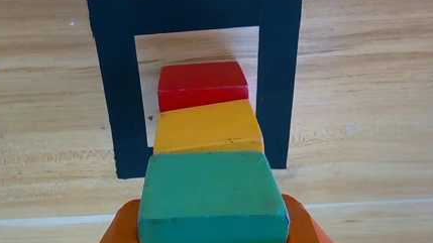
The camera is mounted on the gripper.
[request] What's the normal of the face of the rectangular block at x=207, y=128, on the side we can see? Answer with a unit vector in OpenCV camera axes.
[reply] x=-0.11, y=-0.88, z=-0.46
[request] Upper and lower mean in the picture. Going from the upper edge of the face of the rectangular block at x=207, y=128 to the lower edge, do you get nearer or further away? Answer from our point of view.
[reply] Nearer
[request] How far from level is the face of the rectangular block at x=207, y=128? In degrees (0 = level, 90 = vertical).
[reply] 86 degrees
